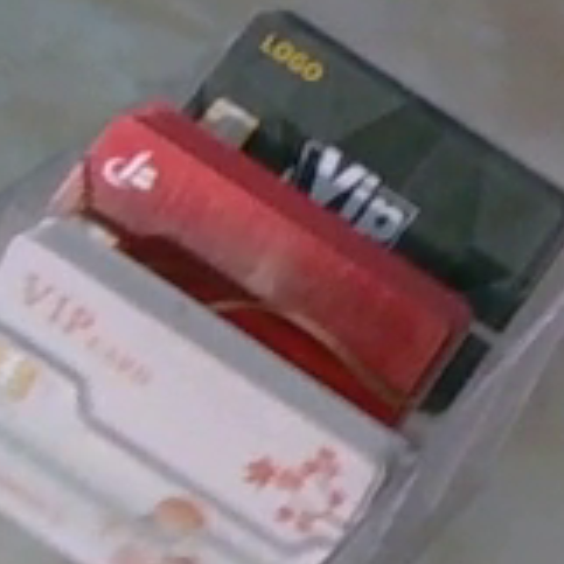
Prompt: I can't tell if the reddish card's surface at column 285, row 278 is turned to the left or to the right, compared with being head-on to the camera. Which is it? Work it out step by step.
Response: Normal (right, down, forward): (-0.34, -0.09, -0.93)
Result: left

